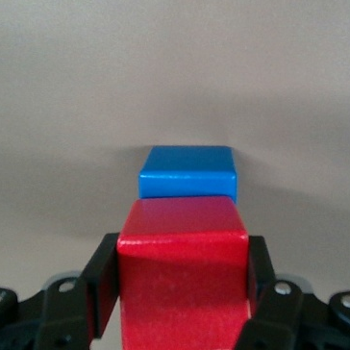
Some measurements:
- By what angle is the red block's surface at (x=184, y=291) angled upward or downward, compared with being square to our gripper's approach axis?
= 1° down
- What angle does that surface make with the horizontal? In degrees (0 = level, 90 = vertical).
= 6°
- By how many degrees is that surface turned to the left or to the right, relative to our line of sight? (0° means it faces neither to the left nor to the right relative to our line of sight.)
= 0°
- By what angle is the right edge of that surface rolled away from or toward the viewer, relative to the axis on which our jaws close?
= 3° away
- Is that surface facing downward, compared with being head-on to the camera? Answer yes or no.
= yes
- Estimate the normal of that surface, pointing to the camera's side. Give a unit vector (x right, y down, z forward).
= (-0.04, 0.26, -0.96)
